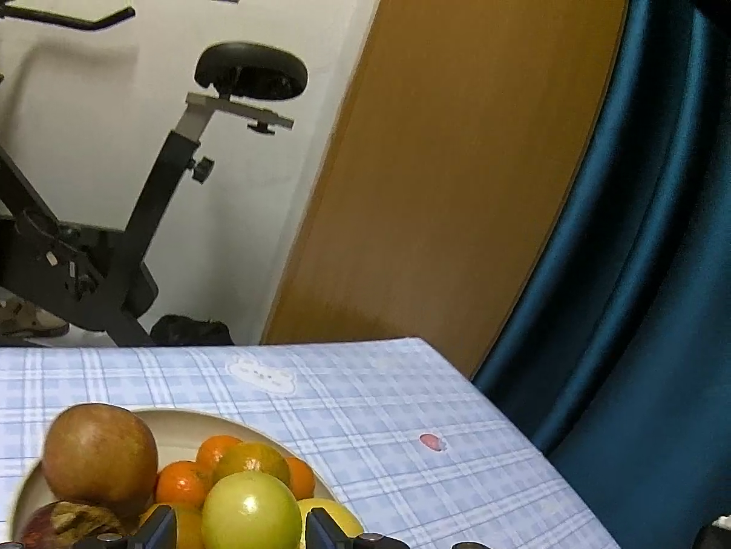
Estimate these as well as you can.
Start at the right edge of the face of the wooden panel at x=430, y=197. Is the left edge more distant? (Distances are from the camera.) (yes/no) no
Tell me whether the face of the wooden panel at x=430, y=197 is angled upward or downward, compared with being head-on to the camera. downward
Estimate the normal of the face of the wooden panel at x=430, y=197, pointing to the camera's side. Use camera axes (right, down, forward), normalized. (0.13, 0.34, -0.93)
